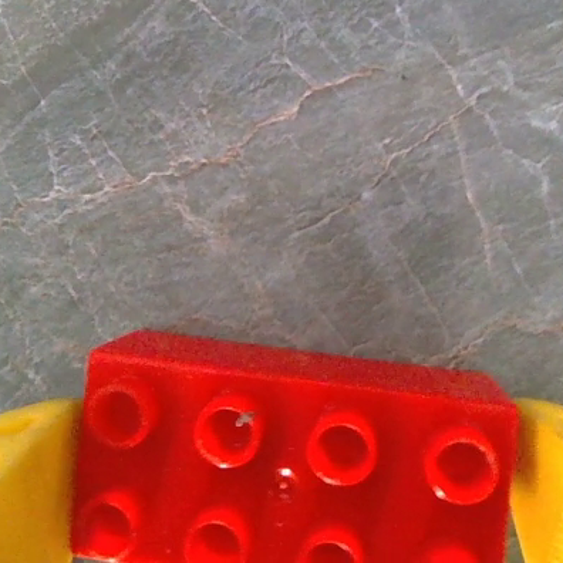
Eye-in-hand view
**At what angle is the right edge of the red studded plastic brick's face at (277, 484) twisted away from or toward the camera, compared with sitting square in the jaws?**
toward the camera by 5°

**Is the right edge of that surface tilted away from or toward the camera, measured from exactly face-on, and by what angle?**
toward the camera by 7°

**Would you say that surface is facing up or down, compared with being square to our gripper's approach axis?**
up

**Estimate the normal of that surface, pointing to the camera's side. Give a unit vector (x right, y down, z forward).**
[-0.12, 0.03, -0.99]

